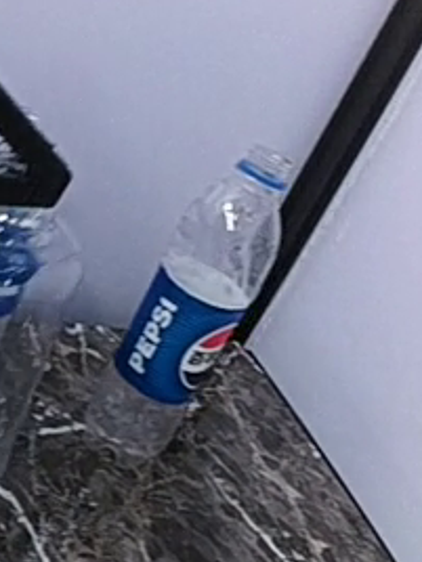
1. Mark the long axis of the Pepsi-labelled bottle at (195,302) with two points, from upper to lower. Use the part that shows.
(270,151) and (120,452)
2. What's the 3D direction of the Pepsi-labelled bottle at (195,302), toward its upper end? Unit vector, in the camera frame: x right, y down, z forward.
(0.43, -0.85, -0.31)
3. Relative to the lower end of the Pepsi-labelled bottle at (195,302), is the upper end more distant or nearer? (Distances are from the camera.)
Nearer
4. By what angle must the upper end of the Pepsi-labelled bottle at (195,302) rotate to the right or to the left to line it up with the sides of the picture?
Turn it to the left by 27 degrees
